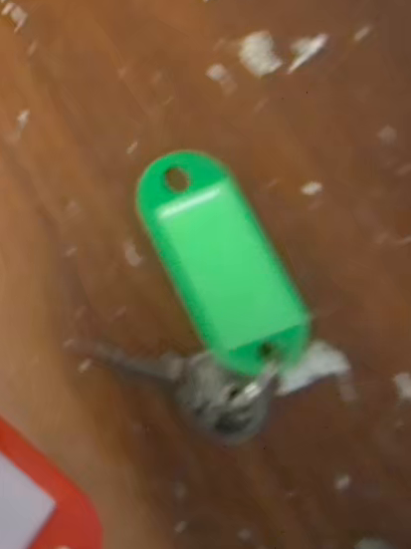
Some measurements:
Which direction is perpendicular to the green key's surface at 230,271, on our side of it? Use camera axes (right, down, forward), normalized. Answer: [0.14, -0.12, -0.98]
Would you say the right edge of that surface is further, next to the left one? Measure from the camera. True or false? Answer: True
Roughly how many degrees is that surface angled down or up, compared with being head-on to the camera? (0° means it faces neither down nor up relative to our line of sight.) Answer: 7 degrees up
